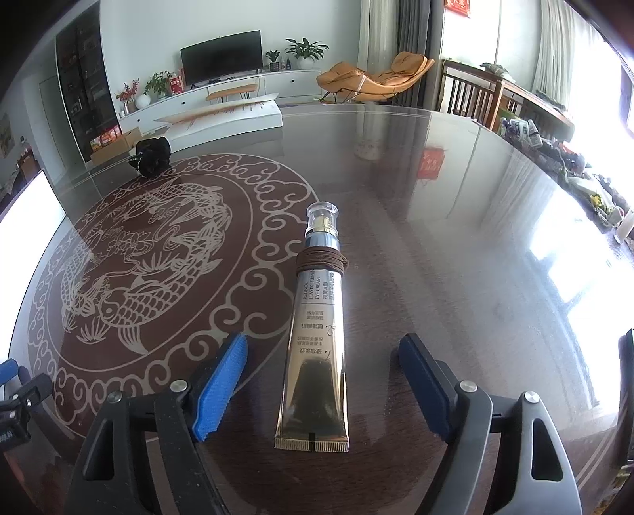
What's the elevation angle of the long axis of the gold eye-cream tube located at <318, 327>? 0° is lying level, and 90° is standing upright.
7°
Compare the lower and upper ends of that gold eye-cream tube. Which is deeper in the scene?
Upper
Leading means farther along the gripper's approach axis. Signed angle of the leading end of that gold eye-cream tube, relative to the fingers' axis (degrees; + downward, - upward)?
-45
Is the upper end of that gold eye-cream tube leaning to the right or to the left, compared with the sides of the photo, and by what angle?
Right by 3°
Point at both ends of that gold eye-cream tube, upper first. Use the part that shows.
<325, 201> and <312, 452>
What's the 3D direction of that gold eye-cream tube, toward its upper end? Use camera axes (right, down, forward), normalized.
x=0.05, y=-0.83, z=0.56
